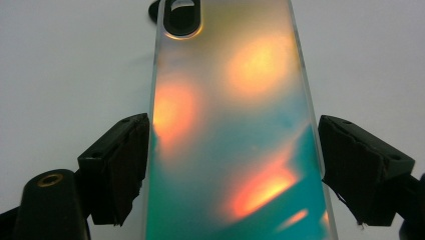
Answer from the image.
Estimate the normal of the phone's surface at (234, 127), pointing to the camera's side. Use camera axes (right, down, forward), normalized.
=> x=0.02, y=-0.34, z=-0.94
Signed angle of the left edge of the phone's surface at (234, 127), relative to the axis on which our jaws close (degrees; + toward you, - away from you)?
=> 1
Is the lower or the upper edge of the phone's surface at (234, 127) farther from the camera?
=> Upper.
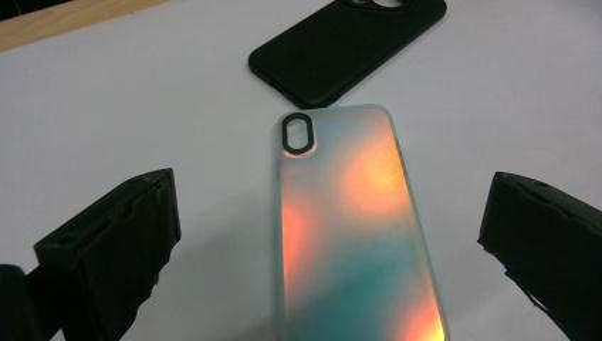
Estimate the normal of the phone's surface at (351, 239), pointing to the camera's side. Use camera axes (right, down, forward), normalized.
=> x=-0.04, y=-0.48, z=-0.88
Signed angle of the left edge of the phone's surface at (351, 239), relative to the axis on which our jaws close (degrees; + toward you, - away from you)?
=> -2
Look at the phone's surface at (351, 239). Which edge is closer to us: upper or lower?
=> Lower.
